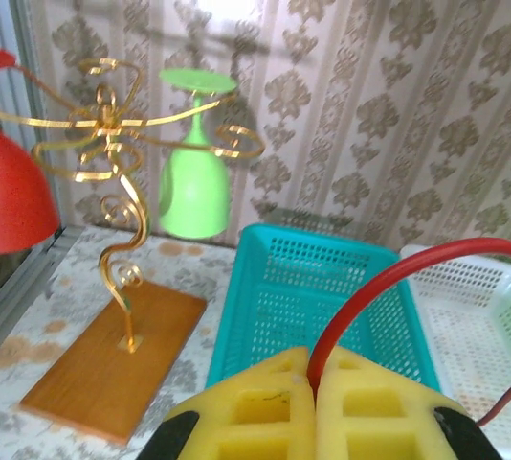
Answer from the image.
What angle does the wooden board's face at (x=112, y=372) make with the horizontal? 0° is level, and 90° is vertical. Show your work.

Normal (right, down, forward): [0.19, -0.77, -0.61]
Up: [0.15, -0.78, -0.60]
Result: 2 degrees

